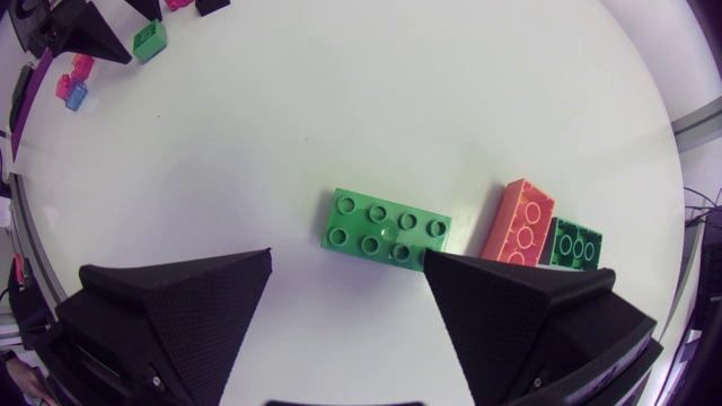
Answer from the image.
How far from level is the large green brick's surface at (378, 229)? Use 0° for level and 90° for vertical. 1°
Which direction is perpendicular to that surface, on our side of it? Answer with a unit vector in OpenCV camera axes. (0.02, -0.10, -0.99)
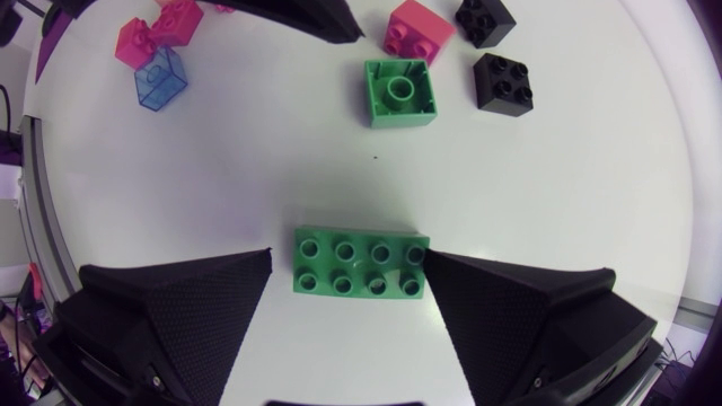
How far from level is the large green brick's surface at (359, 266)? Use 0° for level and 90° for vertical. 1°
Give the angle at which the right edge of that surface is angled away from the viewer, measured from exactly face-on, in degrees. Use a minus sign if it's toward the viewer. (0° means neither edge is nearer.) 2
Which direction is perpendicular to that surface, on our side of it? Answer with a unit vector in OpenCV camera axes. (0.04, 0.02, -1.00)
